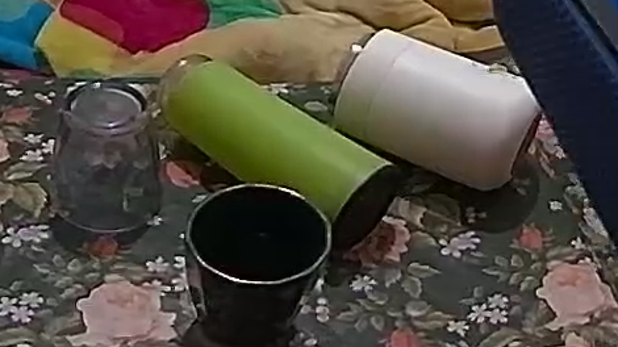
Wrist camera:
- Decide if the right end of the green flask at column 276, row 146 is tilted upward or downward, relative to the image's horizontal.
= down
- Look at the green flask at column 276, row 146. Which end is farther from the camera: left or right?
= left
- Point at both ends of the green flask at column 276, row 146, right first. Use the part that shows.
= column 390, row 207 and column 163, row 80
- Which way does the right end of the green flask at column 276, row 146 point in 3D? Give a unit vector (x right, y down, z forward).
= [0.77, 0.46, -0.45]
